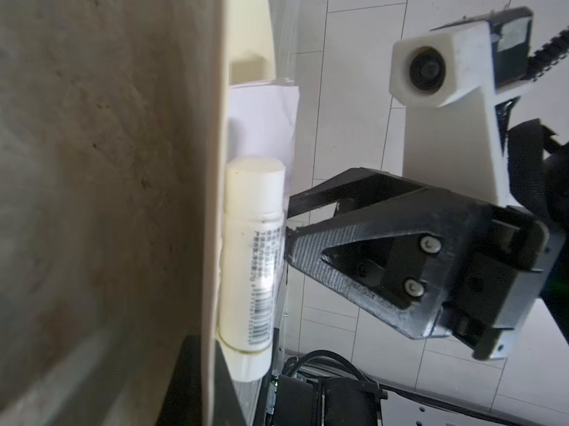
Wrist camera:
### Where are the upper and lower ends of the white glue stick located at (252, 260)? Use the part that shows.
(265, 157) and (236, 380)

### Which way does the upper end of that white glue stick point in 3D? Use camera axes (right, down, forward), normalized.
(0.15, -0.96, -0.25)

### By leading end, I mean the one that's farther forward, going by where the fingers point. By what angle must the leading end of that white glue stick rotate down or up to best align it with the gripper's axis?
Turn it down by 75 deg.

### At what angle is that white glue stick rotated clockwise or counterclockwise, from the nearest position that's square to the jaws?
Clockwise by 5 deg.

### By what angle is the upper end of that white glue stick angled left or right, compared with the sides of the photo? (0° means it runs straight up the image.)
Right by 7 deg.

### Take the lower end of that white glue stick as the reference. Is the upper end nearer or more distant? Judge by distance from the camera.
Nearer.

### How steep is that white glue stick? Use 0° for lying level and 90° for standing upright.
3 deg.

